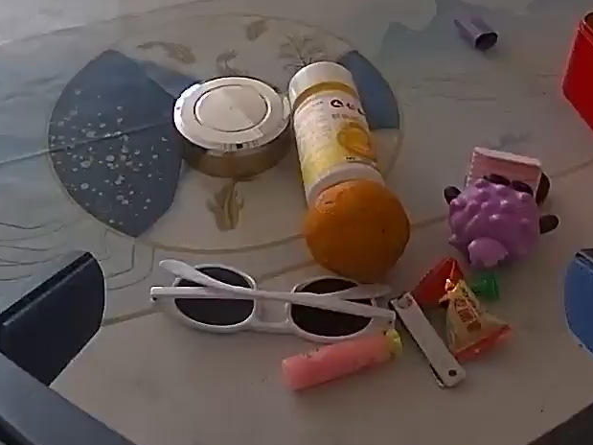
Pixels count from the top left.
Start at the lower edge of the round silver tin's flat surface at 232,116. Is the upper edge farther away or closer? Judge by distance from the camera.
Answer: farther away
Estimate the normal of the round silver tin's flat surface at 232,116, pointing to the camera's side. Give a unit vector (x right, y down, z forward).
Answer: x=-0.01, y=-0.64, z=-0.77
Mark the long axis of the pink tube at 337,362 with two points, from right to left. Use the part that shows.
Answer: 390,344 and 284,379
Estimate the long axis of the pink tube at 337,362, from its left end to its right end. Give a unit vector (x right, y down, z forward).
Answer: x=0.94, y=-0.25, z=0.24
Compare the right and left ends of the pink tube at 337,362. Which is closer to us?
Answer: left
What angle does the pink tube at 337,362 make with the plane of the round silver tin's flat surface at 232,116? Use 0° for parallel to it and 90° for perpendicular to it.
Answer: 2°
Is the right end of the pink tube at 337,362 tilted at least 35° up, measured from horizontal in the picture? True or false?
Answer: false
